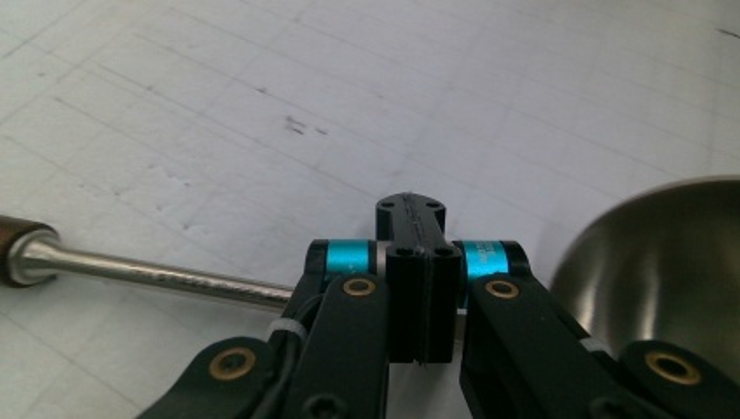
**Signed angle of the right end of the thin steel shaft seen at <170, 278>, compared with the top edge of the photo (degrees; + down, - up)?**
10

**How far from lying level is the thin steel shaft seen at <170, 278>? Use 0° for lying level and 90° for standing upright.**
0°

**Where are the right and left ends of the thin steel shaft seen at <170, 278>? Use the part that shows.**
<290, 298> and <12, 251>

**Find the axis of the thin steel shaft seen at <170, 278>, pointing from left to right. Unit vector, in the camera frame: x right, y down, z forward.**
[0.99, 0.16, -0.02]

